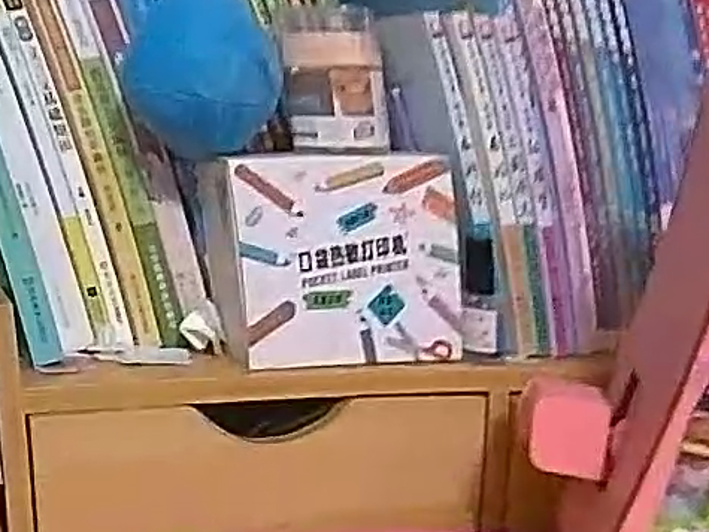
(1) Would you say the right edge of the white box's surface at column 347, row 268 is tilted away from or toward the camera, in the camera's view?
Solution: away
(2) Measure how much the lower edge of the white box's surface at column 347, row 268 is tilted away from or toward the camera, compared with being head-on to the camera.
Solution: away by 5°
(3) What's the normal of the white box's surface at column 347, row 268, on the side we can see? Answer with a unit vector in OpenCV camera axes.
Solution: x=0.38, y=0.07, z=-0.92
